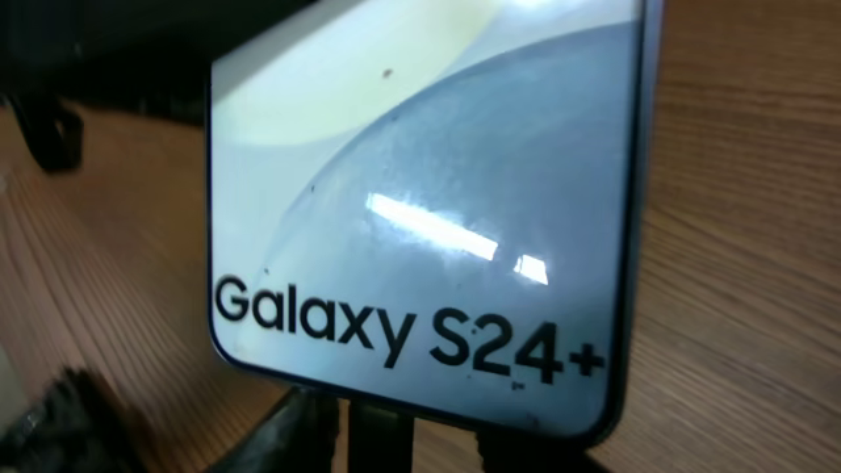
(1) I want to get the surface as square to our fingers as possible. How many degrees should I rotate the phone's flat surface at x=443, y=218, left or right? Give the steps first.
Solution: Normal (right, down, forward): [-0.33, 0.09, -0.94]
Fingers: [0.00, -0.42, 0.91]
Result: turn it 20 degrees right
